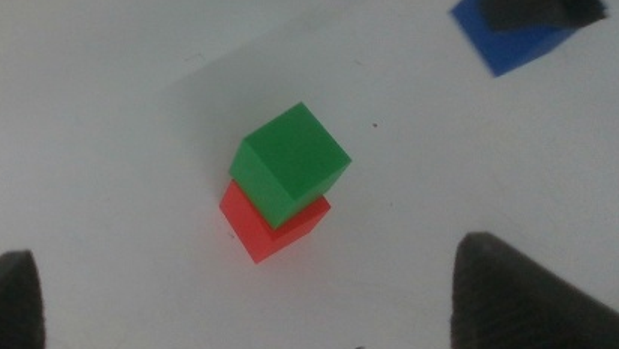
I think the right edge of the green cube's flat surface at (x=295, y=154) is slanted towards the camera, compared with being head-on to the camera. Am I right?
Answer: Nope.
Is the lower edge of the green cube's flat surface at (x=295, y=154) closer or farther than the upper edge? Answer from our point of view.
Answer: Closer.
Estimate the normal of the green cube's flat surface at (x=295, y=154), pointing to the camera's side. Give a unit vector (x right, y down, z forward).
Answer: [0.23, -0.42, -0.88]
